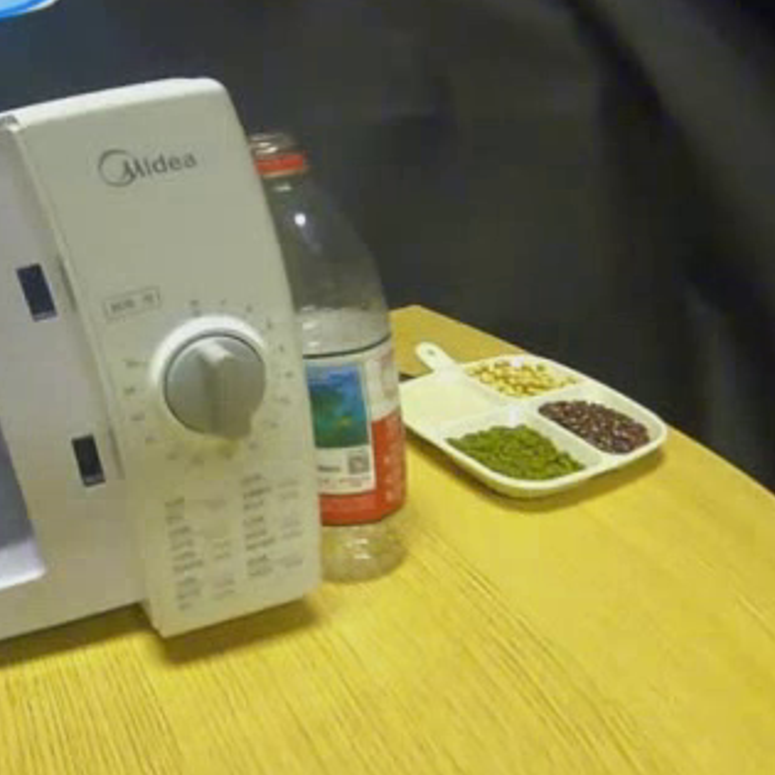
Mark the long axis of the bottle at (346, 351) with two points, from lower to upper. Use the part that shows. (371, 579) and (281, 130)
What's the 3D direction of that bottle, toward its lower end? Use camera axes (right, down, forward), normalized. x=0.09, y=0.97, z=0.23
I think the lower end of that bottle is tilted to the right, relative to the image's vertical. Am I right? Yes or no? yes
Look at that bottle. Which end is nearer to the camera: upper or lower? the upper end
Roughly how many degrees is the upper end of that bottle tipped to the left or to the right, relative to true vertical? 2 degrees to the left
